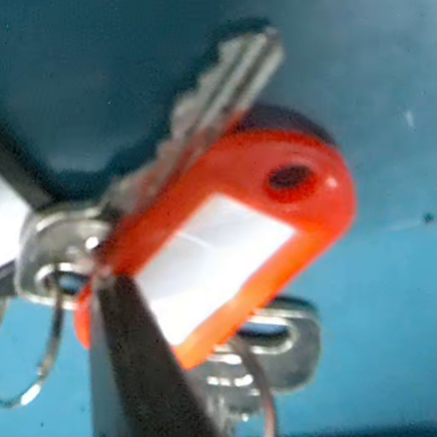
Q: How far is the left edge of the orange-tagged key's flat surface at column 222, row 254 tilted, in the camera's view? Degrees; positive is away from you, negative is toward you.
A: -8
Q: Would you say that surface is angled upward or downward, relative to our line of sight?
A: downward
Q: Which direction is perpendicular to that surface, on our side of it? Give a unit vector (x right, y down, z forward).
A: x=0.09, y=0.73, z=-0.68
